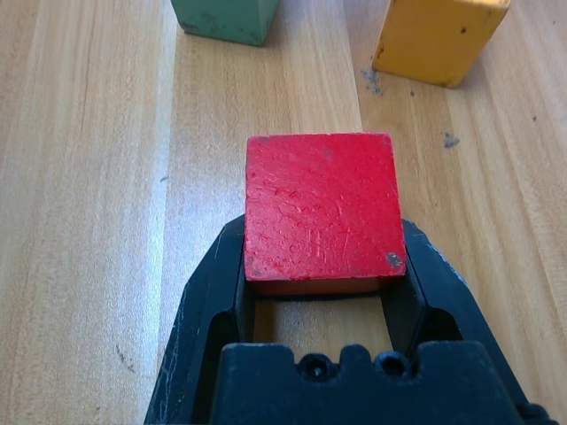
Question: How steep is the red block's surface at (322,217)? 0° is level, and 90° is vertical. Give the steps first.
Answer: Normal (right, down, forward): x=0.00, y=-0.32, z=-0.95
Up: x=0.00, y=-0.34, z=-0.94
Result: 1 degree

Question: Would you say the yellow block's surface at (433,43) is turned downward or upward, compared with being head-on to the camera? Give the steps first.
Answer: Normal (right, down, forward): x=-0.29, y=0.91, z=-0.31
Result: Down

